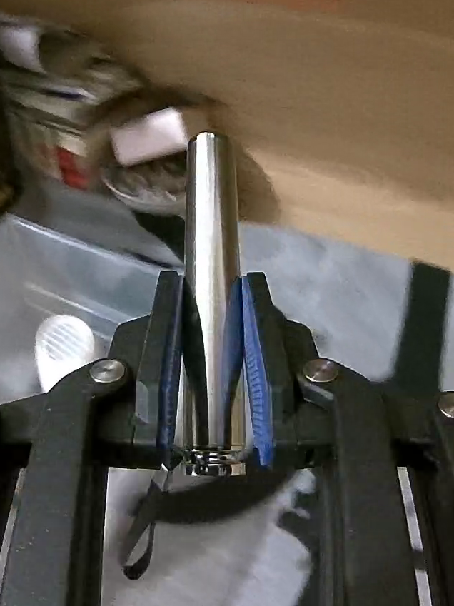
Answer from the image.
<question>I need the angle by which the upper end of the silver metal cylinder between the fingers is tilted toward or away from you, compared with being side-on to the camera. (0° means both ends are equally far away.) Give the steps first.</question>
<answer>Ends: upper (212, 132); lower (208, 475)
Axis, lower to upper (right, down, forward): [-0.01, -0.93, 0.37]
Result: 25° away from me</answer>
